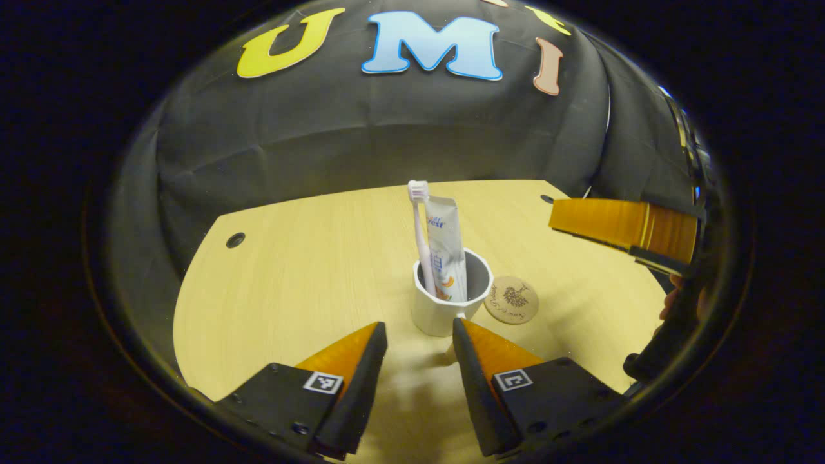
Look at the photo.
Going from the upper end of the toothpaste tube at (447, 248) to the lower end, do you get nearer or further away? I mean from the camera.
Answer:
Further away.
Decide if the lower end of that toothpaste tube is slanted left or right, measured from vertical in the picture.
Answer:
Right.
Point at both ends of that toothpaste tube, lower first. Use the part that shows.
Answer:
(453, 303) and (438, 195)
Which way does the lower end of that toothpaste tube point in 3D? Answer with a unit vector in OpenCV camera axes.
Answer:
[0.18, 0.93, 0.32]
